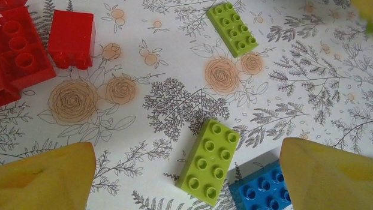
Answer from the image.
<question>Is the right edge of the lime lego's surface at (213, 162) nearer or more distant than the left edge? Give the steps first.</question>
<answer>Normal (right, down, forward): (0.25, -0.23, -0.94)
Result: more distant</answer>
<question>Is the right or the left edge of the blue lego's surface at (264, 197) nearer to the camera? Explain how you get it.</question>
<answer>Normal (right, down, forward): (0.26, -0.26, -0.93)
Result: left</answer>
